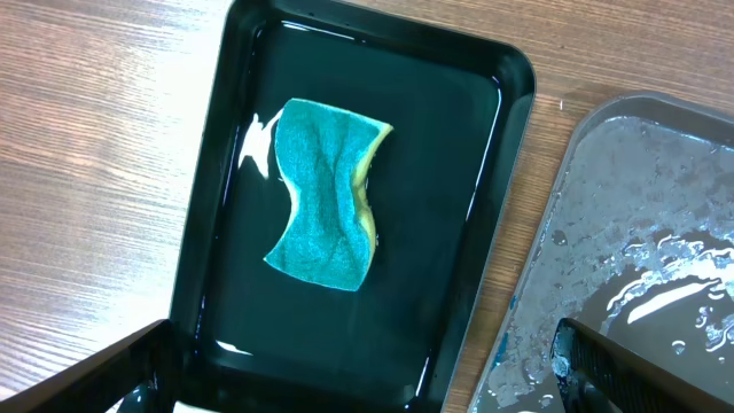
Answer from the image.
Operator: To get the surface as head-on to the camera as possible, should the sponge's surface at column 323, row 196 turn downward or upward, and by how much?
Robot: Turn it 6 degrees upward
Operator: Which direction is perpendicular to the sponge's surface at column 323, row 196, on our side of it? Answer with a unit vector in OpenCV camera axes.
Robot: (-0.02, 0.13, -0.99)
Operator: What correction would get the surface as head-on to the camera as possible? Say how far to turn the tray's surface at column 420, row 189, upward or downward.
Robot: Turn it 4 degrees upward
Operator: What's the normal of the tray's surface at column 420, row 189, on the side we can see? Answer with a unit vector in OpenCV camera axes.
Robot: (-0.01, 0.11, -0.99)
